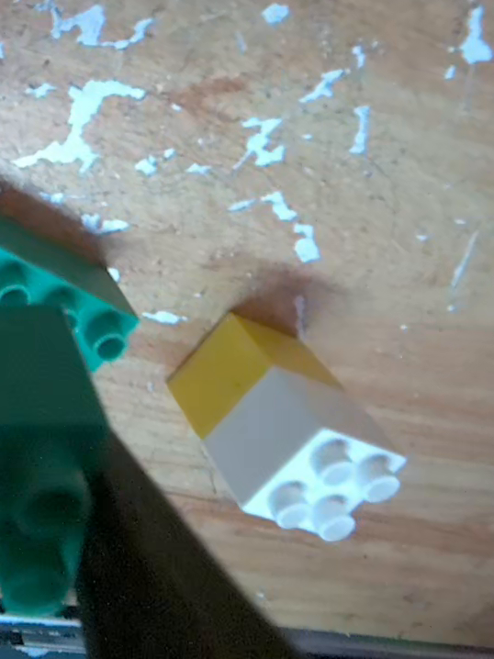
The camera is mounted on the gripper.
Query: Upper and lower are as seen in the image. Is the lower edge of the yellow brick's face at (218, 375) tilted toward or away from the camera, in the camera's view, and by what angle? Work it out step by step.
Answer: Normal (right, down, forward): x=-0.61, y=-0.23, z=-0.76
Result: toward the camera by 15 deg
